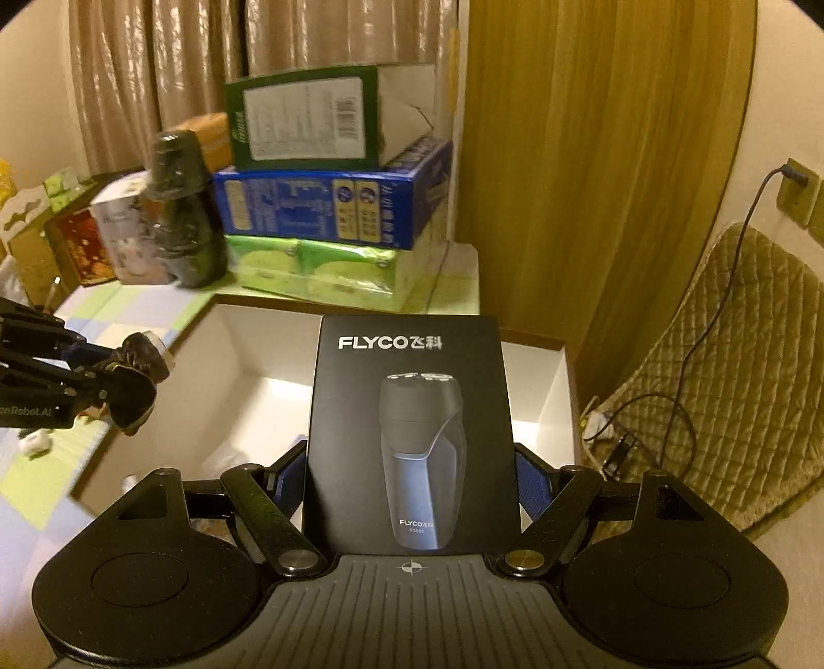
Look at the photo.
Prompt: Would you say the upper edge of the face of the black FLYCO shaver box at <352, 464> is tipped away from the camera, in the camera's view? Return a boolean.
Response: true

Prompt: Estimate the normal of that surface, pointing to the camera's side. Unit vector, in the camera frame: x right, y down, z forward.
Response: x=0.01, y=-0.54, z=-0.84

